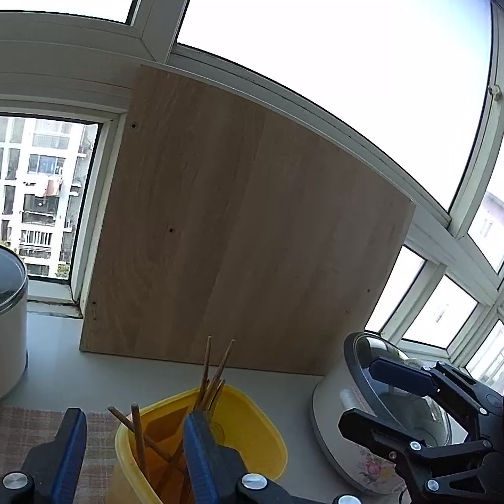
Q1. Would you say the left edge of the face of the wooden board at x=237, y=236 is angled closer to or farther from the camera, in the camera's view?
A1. Closer.

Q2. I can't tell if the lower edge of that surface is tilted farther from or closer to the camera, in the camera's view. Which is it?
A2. Farther.

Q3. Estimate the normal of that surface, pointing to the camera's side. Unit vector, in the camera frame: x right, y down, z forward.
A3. (0.43, 0.33, -0.84)

